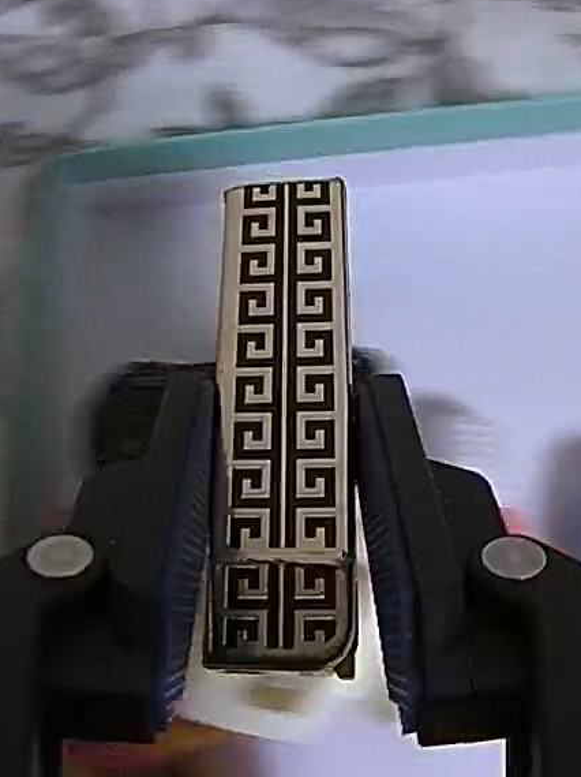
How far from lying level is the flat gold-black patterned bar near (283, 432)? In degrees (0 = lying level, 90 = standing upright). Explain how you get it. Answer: Ends: upper (283, 179); lower (282, 683)
Axis, lower to upper (right, down, forward): (0.00, -0.96, 0.30)
Up: (-0.14, -0.30, -0.94)
Result: 0°
